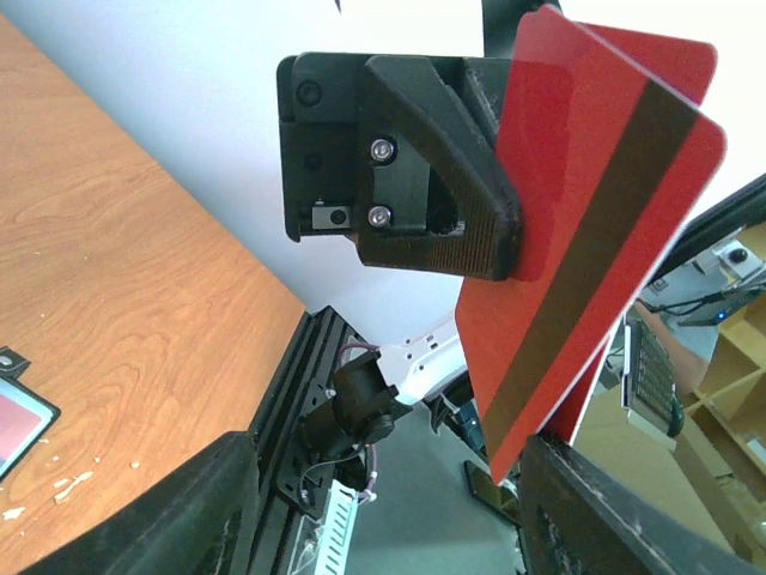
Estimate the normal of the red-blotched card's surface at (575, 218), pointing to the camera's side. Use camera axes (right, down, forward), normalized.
(-0.99, 0.03, -0.14)
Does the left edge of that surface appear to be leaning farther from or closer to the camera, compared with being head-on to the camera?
farther
